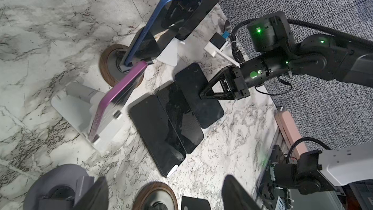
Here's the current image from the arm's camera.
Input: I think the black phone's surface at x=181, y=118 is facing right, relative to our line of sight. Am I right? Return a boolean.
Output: True
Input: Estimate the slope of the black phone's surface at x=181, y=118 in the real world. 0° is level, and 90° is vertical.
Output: 0 degrees.
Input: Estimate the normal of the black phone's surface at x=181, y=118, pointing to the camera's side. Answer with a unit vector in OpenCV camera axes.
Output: (0.65, -0.23, -0.72)
